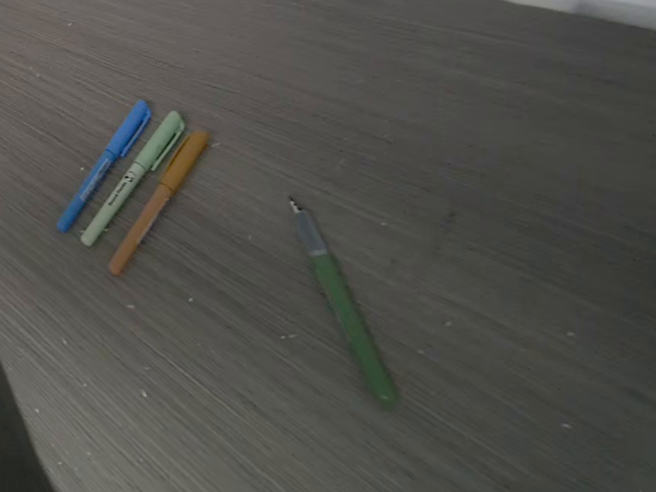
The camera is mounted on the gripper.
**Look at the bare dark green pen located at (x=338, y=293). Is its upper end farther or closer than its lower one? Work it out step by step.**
Ends: upper (x=293, y=198); lower (x=391, y=407)
Axis, lower to upper (right, down, forward): [-0.31, -0.88, 0.35]
Result: Farther

